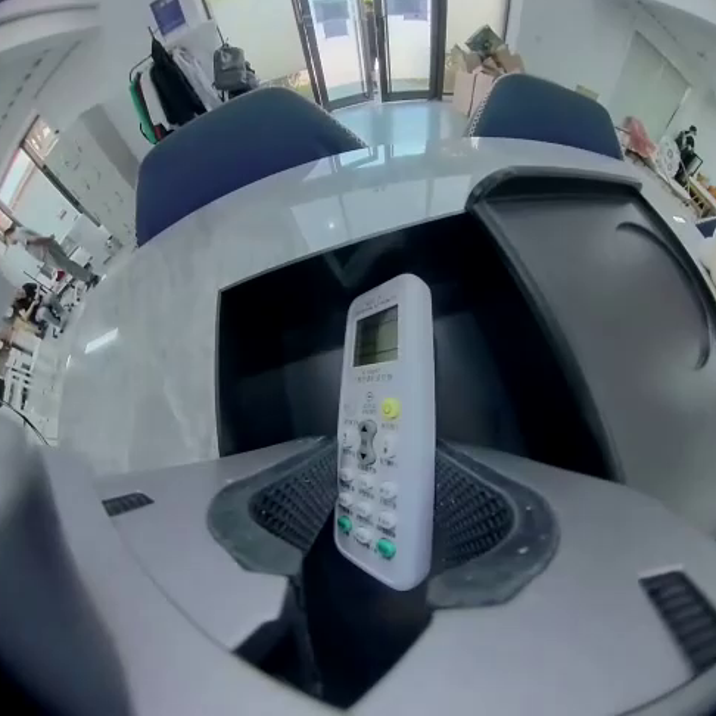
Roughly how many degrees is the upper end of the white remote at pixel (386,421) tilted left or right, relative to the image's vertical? 3 degrees right
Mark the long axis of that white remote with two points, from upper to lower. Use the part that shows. (392,273) and (376,589)
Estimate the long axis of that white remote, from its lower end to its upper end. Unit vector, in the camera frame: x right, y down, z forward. x=0.07, y=-0.98, z=0.16
